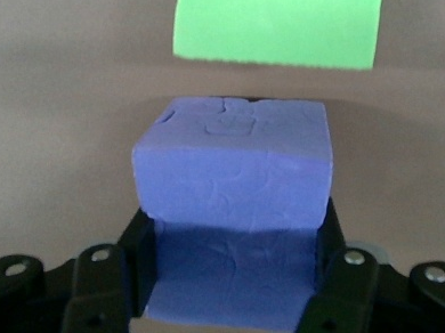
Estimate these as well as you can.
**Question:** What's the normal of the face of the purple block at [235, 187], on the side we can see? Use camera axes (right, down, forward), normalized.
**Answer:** x=-0.17, y=0.48, z=-0.86

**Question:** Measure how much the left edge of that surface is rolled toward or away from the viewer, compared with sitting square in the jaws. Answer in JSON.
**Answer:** {"direction": "away", "degrees": 5}

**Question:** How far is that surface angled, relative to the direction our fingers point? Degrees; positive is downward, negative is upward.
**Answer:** 11

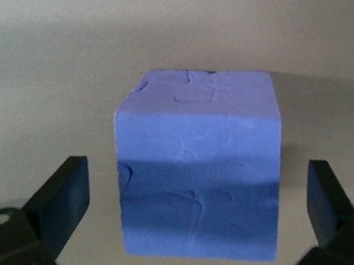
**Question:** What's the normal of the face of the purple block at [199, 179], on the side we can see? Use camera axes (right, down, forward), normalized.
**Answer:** x=-0.15, y=0.40, z=-0.90

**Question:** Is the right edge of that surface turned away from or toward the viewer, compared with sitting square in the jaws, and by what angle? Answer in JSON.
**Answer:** {"direction": "toward", "degrees": 2}

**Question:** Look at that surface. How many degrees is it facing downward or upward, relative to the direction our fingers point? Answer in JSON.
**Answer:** {"direction": "down", "degrees": 4}

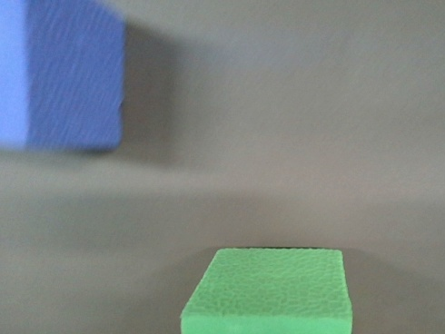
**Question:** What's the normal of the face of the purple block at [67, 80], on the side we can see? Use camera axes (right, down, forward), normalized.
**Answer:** x=0.97, y=0.13, z=-0.21

